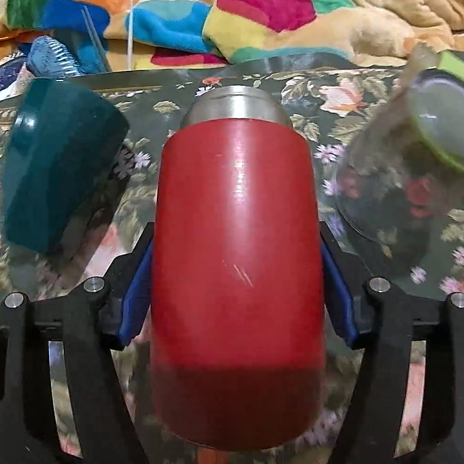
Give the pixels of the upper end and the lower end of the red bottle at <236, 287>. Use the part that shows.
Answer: <240, 118> and <231, 450>
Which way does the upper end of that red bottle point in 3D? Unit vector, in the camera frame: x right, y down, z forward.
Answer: [0.03, -0.98, 0.22]
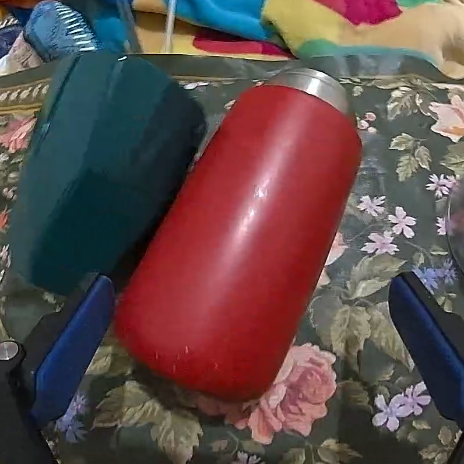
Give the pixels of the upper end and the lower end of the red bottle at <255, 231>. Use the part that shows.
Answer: <323, 73> and <183, 386>
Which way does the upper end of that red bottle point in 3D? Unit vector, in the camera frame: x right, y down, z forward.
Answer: [0.41, -0.88, 0.24]
